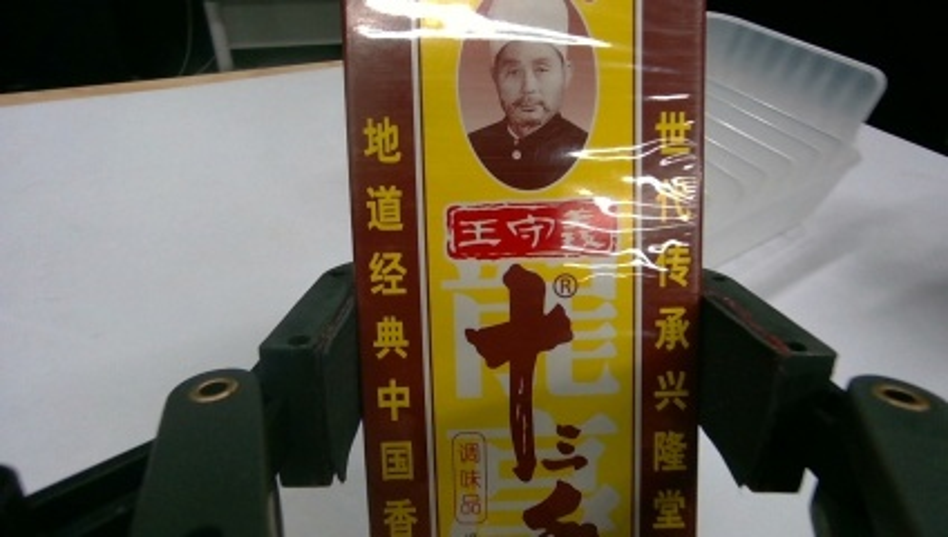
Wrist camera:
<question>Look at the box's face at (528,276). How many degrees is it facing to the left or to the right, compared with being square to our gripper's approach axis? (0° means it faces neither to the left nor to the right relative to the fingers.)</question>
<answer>to the left by 1 degree</answer>
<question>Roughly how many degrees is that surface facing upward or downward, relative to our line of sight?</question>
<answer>downward by 7 degrees</answer>
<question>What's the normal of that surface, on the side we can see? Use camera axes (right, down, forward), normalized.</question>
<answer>(-0.02, 0.10, -1.00)</answer>
